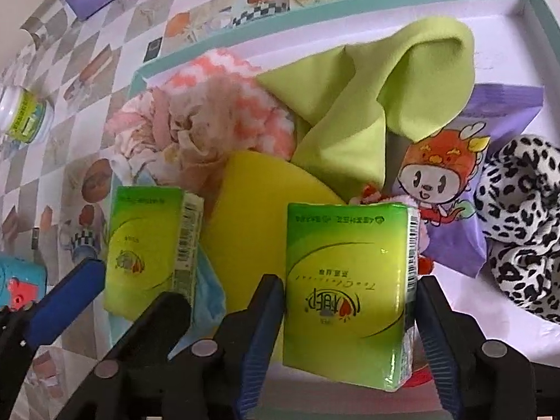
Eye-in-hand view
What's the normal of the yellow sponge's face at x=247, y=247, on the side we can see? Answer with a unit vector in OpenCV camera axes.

x=-0.47, y=0.00, z=-0.88

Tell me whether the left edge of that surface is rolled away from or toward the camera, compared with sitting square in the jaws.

Away.

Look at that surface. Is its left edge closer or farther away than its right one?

Farther away.

